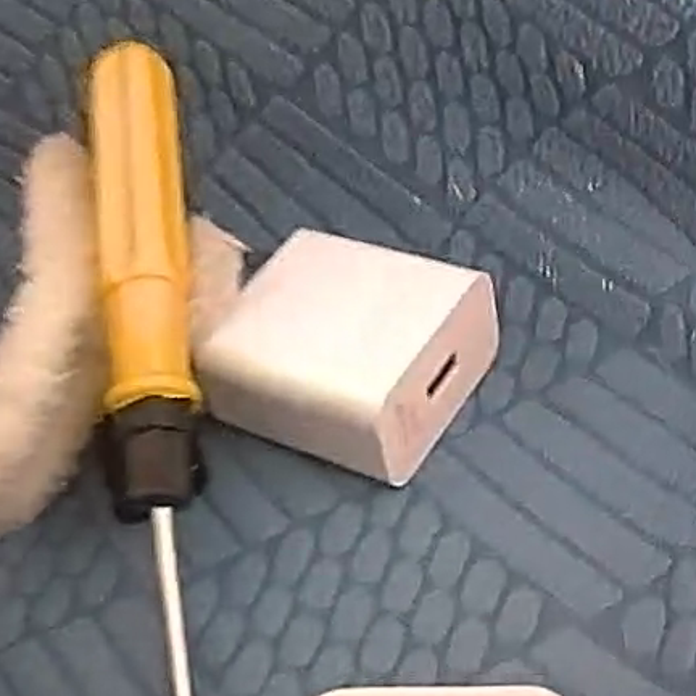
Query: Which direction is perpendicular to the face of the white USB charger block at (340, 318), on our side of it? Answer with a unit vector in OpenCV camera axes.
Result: [-0.17, -0.66, -0.74]
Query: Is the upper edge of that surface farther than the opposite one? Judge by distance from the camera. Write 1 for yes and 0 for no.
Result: 1
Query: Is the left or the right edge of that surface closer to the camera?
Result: Right.
